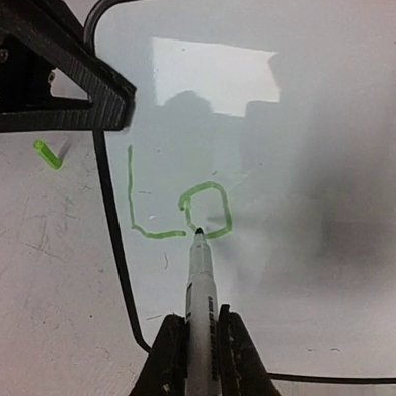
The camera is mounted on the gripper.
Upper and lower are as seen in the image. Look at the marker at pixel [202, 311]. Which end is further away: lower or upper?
The upper end
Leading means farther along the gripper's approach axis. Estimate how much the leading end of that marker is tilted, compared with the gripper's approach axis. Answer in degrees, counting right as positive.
0
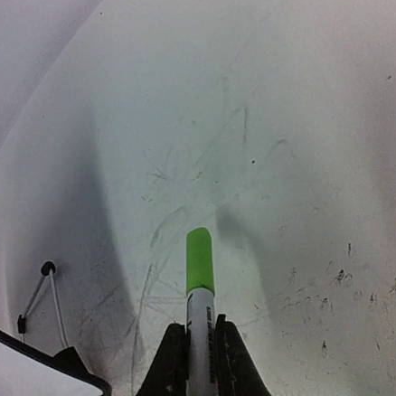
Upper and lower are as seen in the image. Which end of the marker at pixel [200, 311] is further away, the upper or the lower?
The upper end
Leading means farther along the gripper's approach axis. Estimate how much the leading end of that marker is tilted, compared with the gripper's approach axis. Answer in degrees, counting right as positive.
0
